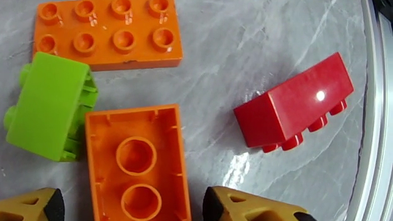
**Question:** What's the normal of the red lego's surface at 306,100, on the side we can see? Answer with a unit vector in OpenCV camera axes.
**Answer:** [0.23, -0.17, -0.96]

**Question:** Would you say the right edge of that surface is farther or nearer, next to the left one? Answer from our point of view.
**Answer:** farther

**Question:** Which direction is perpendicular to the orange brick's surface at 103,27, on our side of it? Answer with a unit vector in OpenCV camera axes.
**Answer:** [0.26, -0.16, -0.95]

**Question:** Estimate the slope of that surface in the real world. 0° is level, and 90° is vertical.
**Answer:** 1°

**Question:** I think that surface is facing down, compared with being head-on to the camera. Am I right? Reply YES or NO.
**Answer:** NO

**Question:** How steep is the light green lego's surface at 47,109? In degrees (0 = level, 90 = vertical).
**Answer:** 1°

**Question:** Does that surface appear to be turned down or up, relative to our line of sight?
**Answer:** up

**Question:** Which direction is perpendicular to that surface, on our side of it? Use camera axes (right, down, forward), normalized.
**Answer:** [0.25, -0.15, -0.96]

